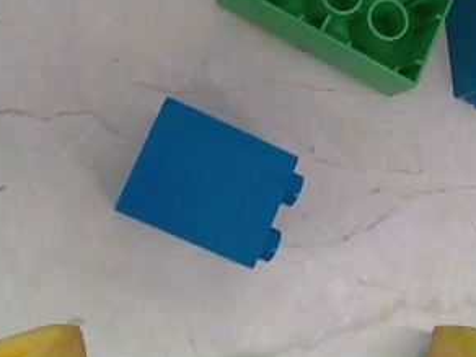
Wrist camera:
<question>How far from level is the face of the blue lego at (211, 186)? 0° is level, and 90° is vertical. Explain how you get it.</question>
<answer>Normal (right, down, forward): [0.18, -0.07, -0.98]
Up: [0.18, -0.04, -0.98]
Result: 1 deg</answer>
